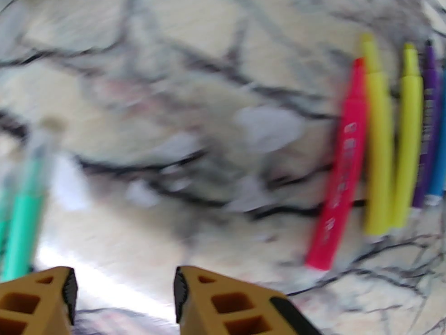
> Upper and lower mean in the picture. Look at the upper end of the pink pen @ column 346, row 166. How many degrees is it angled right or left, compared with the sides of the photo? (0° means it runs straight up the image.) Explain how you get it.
Ends: upper column 358, row 58; lower column 315, row 269
Result: Right by 12°
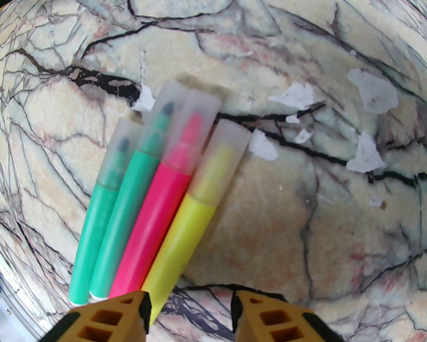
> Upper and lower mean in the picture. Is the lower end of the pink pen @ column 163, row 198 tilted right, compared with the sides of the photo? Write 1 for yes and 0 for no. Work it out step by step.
Ends: lower column 120, row 302; upper column 210, row 93
Result: 0
